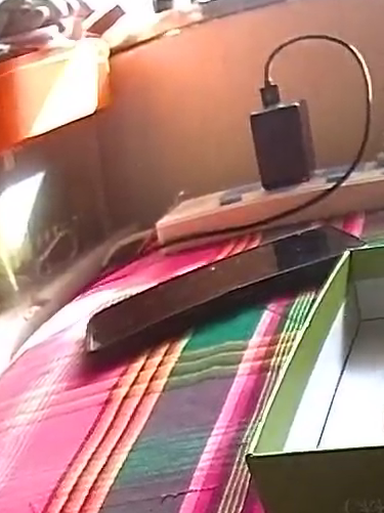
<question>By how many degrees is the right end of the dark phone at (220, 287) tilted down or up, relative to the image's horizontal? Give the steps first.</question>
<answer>Ends: right (361, 242); left (85, 346)
Result: 21° up</answer>
